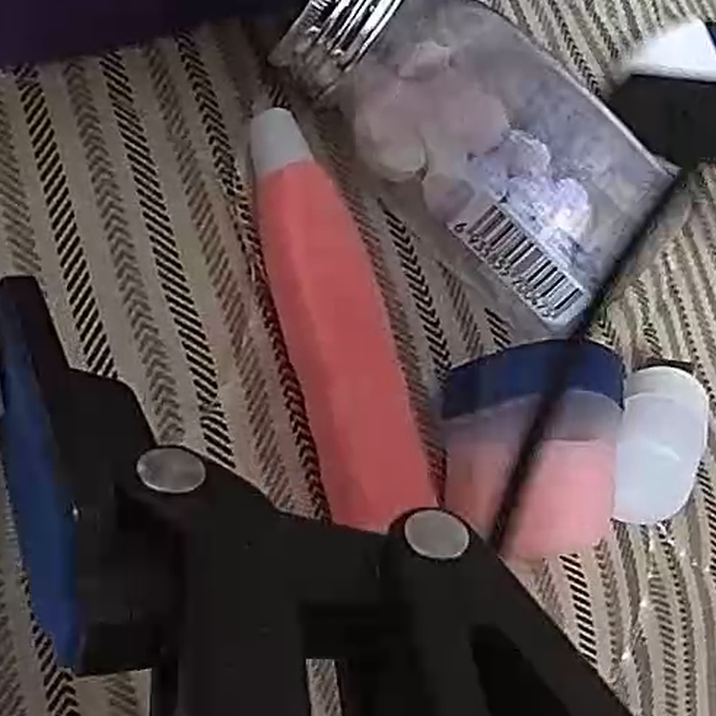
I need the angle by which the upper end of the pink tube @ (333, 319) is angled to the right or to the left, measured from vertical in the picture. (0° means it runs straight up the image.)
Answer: 16 deg to the left
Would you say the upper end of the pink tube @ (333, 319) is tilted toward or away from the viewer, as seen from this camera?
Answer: Away from the viewer
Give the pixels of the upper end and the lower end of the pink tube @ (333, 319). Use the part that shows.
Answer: (267, 111) and (384, 529)
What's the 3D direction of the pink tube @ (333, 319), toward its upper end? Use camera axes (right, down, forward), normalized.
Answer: (-0.30, -0.95, 0.10)
